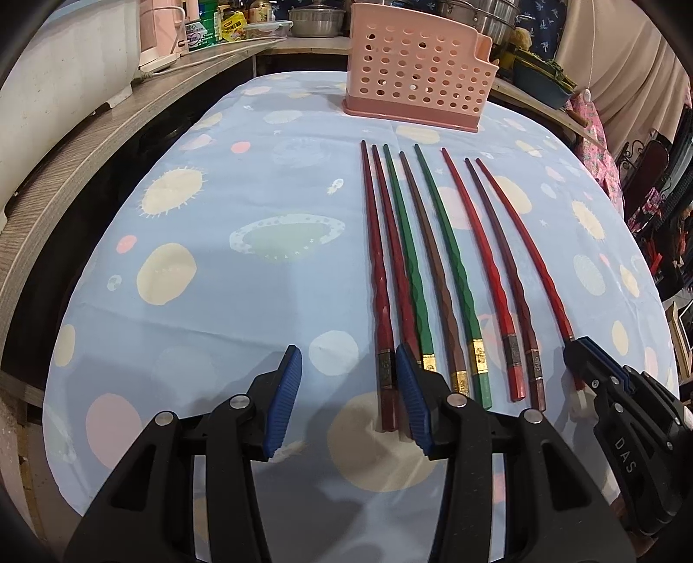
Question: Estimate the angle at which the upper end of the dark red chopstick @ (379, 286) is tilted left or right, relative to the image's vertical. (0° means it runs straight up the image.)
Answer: 5 degrees left

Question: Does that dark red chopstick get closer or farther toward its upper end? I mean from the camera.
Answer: farther

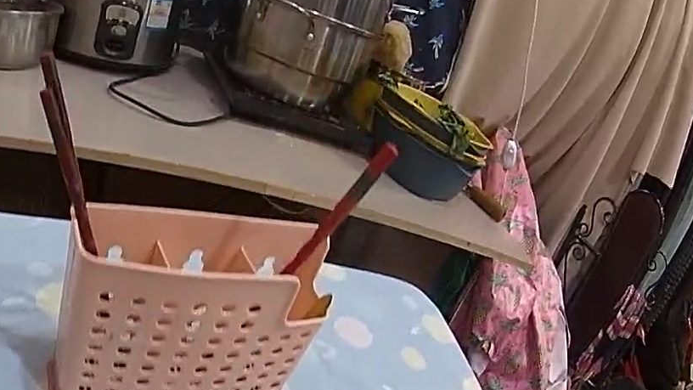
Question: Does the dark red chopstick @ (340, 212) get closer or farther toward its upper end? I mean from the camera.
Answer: closer

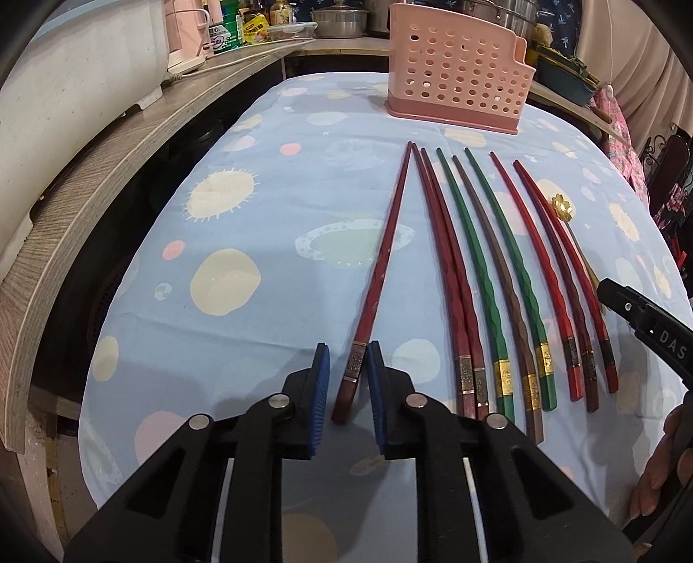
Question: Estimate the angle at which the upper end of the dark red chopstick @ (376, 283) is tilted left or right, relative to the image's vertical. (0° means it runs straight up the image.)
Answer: 14 degrees right

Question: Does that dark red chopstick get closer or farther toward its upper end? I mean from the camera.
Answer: farther

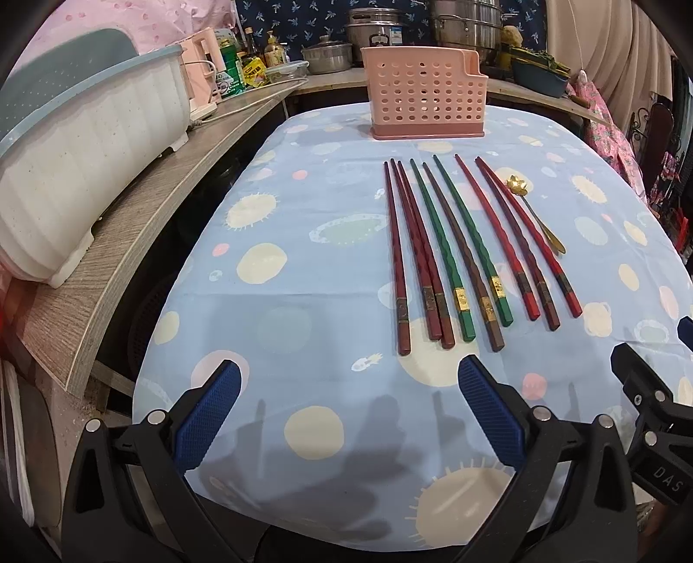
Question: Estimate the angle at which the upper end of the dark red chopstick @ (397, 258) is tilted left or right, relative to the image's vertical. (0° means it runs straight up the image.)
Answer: 6 degrees left

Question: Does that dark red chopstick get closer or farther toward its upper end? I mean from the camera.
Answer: farther

